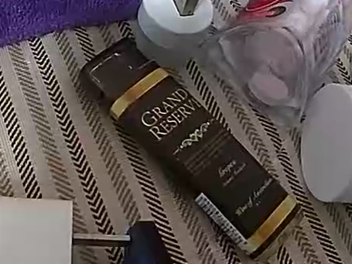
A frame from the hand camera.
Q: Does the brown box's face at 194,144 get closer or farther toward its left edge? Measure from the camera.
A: closer
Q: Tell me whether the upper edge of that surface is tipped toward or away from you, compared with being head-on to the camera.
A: away from me
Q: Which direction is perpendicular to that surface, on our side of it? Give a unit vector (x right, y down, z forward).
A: [0.22, -0.44, -0.87]
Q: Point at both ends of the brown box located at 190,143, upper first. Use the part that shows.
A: 100,49 and 276,239
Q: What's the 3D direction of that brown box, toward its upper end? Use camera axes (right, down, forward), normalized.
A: [-0.68, -0.71, 0.18]
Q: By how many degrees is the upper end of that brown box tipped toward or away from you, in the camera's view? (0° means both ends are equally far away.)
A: away from me by 9°
